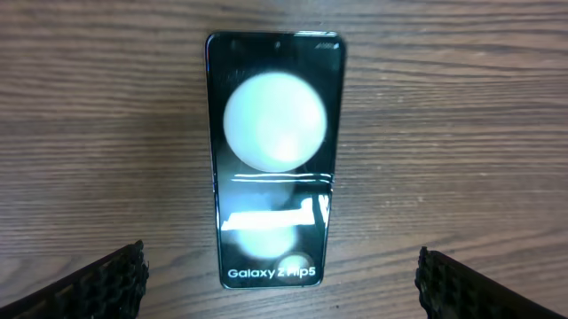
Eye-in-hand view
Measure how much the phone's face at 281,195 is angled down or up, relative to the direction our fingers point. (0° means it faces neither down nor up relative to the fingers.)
up by 4 degrees
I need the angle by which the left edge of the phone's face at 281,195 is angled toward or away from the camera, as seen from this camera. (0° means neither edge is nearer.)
toward by 4 degrees
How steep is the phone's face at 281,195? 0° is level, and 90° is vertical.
1 degree
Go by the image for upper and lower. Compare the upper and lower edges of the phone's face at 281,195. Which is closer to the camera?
upper
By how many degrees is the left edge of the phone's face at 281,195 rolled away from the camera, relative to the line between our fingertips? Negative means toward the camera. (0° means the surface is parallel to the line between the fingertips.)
-4
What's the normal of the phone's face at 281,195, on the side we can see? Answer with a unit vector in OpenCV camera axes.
x=0.07, y=0.37, z=-0.93
